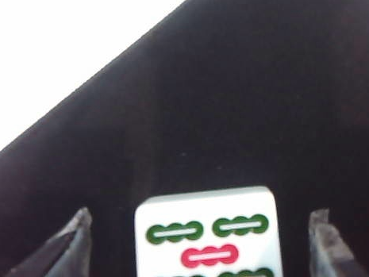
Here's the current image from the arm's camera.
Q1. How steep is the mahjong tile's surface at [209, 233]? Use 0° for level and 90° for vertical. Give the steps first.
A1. Normal (right, down, forward): (-0.11, 0.01, -0.99)
Up: (-0.12, -0.03, -0.99)
Result: 2 deg

